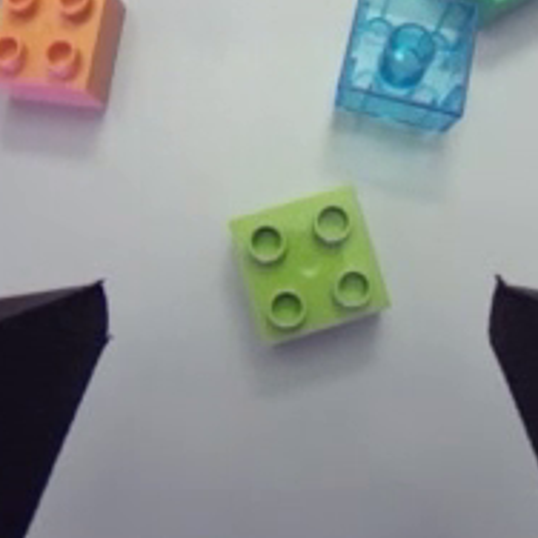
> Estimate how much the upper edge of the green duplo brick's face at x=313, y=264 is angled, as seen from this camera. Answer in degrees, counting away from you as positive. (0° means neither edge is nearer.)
1
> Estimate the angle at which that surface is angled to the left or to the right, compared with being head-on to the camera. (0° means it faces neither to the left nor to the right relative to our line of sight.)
0 deg
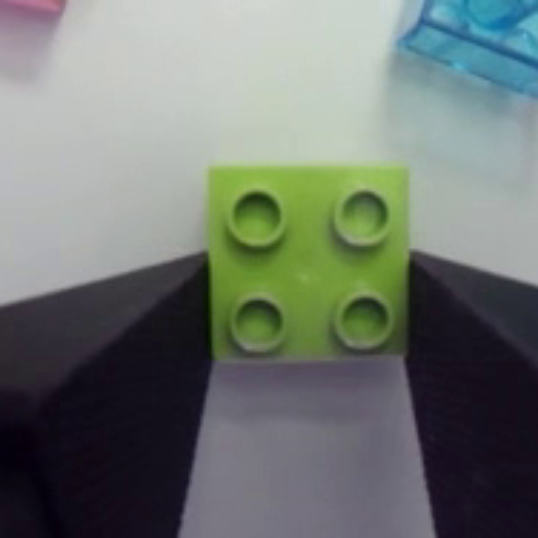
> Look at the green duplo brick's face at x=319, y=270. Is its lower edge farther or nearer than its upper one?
farther
